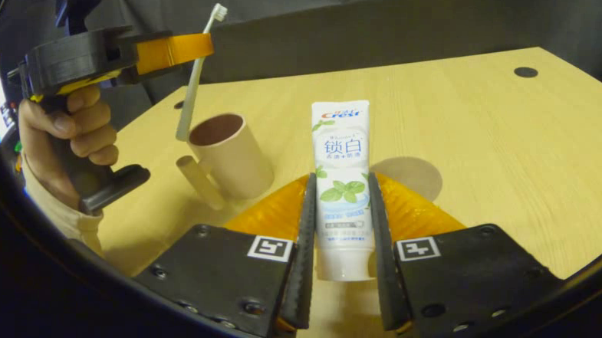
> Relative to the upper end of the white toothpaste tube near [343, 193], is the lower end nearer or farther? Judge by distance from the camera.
Nearer.
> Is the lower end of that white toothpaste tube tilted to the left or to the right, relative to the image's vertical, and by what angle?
3 degrees to the right.
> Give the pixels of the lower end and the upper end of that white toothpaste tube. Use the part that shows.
[349, 280] and [338, 101]
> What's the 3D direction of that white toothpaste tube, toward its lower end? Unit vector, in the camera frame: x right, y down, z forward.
[-0.04, 0.97, -0.25]
